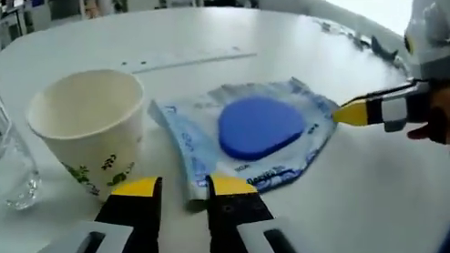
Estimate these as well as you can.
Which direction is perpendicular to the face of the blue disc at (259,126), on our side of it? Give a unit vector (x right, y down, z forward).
x=0.18, y=-0.70, z=-0.69
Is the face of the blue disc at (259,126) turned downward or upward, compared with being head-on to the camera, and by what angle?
47° upward
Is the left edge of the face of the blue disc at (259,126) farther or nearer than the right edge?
Nearer
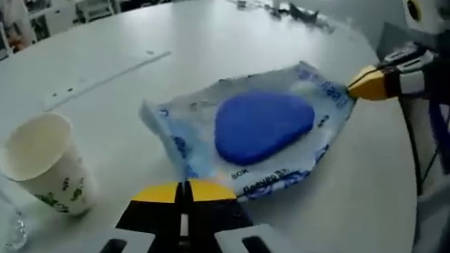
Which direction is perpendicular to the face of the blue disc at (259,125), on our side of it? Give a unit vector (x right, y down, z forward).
x=0.05, y=-0.62, z=-0.78
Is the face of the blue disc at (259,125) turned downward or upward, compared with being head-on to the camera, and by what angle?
39° upward
